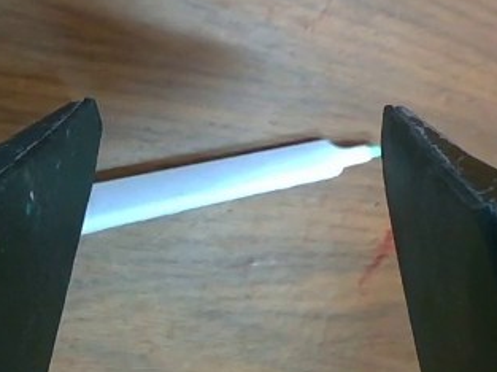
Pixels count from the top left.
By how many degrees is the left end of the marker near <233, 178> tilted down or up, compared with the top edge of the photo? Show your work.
Ends: left <80, 211>; right <380, 147>
Result: 12 degrees down
